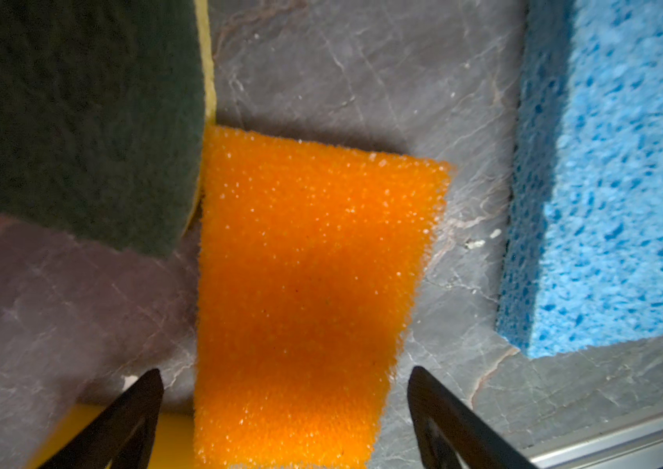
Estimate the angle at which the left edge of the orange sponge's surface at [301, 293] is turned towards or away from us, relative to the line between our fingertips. Towards by 2 deg.
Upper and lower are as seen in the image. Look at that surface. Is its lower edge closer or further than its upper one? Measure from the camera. Further.
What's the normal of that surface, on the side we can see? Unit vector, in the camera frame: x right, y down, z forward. x=0.22, y=0.26, z=-0.94
